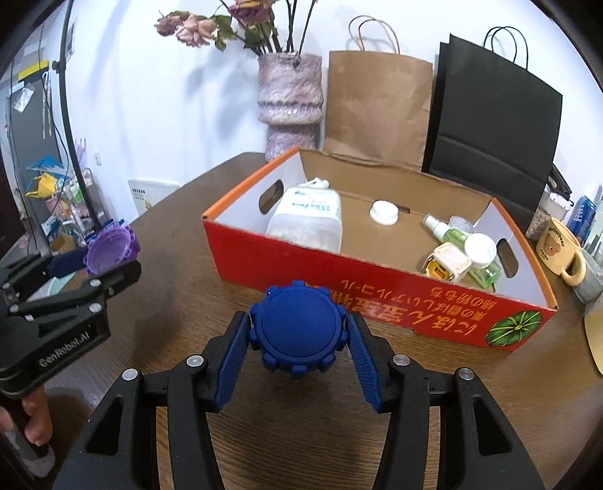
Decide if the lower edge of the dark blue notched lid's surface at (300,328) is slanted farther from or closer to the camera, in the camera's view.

Closer to the camera

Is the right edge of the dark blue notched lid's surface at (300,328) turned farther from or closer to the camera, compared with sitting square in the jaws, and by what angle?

3° farther from the camera

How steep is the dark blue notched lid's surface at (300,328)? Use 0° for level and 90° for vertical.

10°

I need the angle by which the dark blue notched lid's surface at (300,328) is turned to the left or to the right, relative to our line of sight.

4° to the right

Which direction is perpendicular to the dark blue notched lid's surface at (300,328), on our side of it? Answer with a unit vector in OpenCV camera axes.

(0.06, -0.66, -0.75)

